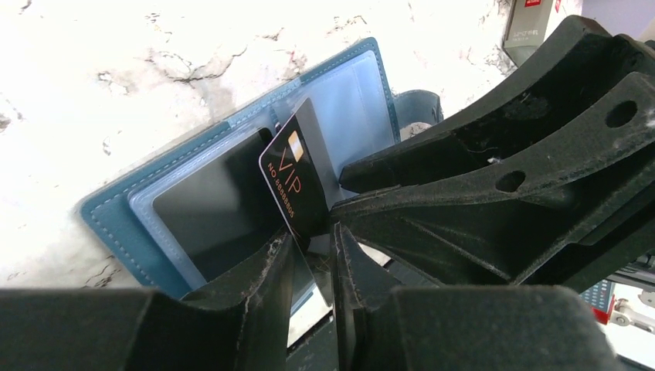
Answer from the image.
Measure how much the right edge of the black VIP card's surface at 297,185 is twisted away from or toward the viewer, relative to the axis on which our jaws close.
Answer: away from the viewer by 64 deg
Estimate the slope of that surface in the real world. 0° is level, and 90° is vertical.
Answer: 23 deg
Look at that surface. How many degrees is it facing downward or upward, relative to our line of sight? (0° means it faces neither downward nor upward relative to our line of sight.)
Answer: upward by 1 deg
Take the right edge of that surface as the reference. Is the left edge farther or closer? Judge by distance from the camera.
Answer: closer
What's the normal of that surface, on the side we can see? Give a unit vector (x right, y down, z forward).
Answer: x=0.90, y=-0.01, z=-0.43
